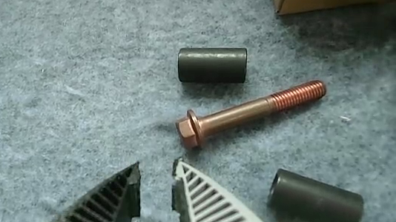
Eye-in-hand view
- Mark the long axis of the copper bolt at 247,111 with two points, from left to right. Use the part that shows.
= 179,134 and 325,86
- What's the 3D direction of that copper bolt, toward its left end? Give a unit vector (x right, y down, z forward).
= [-0.93, 0.31, -0.19]
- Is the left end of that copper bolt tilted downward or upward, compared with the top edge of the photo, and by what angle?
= Downward by 18°.
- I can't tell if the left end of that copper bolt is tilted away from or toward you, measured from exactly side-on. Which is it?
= Toward me.
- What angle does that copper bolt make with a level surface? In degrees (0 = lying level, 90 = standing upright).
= 7°.
